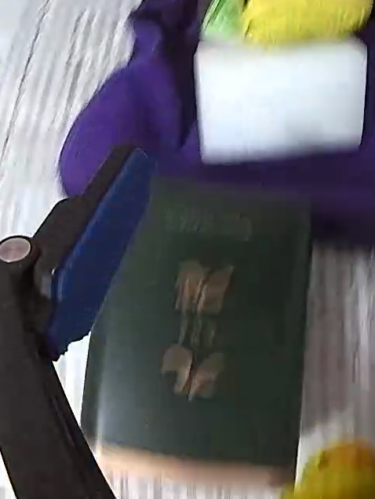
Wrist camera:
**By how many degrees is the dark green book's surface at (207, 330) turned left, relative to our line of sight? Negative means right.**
1

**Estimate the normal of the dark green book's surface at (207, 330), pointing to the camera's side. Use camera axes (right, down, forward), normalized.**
x=-0.05, y=-0.14, z=-0.99

